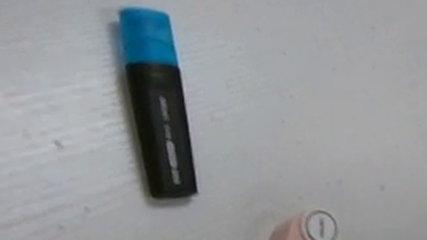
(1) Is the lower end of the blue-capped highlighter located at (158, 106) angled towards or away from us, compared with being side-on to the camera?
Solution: Towards
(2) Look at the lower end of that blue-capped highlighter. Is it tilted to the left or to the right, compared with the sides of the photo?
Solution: Right
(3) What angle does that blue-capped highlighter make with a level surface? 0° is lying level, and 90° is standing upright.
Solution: 3 degrees
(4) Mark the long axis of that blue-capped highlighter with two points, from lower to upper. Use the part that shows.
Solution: (174, 198) and (141, 8)
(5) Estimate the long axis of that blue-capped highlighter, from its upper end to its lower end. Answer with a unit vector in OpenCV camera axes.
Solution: x=0.13, y=0.95, z=-0.30
